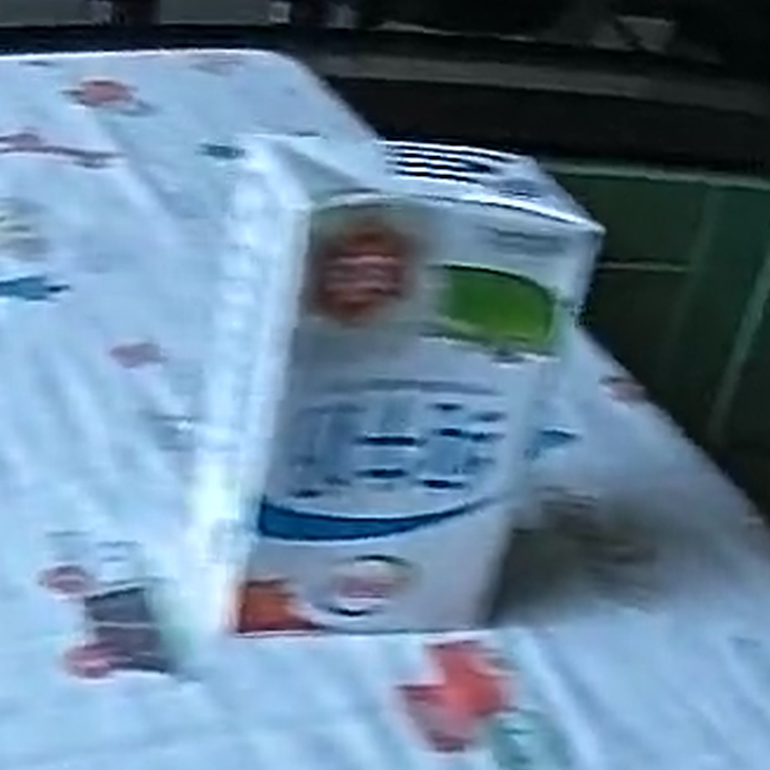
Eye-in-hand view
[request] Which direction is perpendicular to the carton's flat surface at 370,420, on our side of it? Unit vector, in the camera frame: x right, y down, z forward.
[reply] (0.31, 0.48, -0.82)
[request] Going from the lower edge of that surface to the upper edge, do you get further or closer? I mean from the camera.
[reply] closer
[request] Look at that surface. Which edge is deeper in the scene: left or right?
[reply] the right edge
